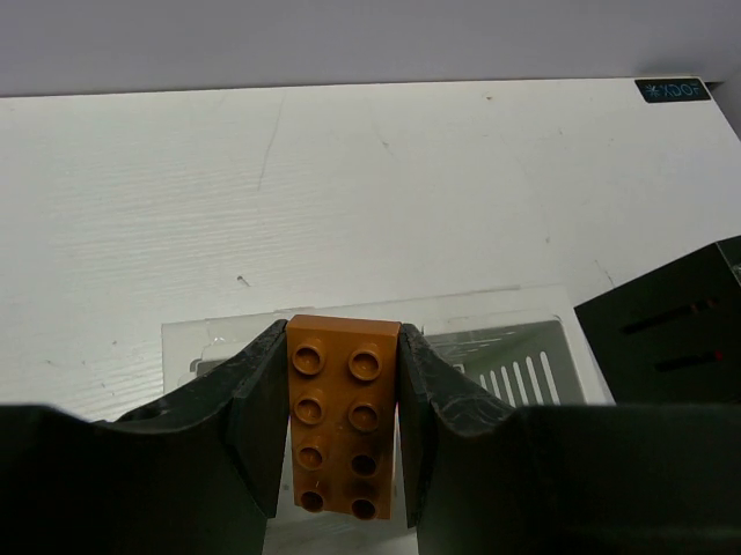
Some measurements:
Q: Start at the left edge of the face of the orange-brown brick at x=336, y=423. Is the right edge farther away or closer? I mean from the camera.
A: Closer
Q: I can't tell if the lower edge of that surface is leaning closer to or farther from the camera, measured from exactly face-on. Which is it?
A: Farther from the camera
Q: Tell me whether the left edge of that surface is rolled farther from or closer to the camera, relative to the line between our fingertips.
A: Farther from the camera
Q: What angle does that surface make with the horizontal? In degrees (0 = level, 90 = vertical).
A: 42 deg
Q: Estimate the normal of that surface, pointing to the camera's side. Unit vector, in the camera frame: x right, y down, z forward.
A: [-0.13, 0.23, -0.96]
